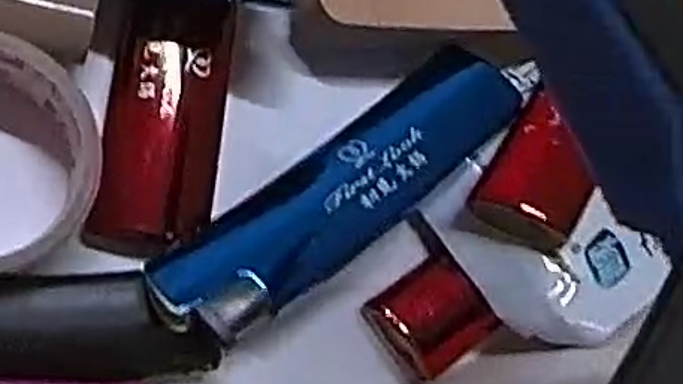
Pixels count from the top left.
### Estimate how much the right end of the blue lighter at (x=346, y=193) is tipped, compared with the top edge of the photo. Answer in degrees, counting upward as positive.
38

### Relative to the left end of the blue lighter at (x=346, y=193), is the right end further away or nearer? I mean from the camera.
Further away

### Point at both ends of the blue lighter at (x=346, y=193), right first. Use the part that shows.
(x=512, y=46) and (x=165, y=322)

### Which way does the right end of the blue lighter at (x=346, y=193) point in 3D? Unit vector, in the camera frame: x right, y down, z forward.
[0.69, -0.58, 0.43]

